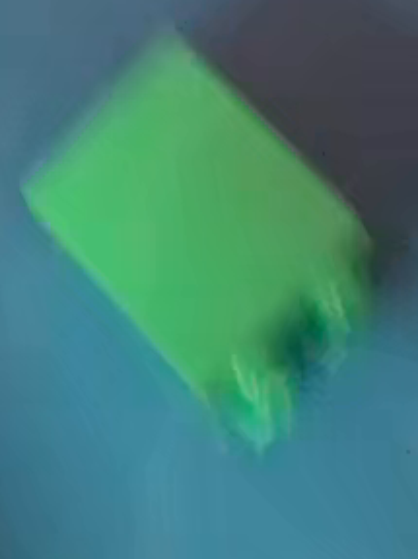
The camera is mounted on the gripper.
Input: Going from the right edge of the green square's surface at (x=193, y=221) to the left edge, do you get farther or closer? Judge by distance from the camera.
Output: Farther.
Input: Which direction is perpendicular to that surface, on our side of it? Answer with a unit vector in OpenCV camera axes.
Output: [-0.13, -0.16, -0.98]
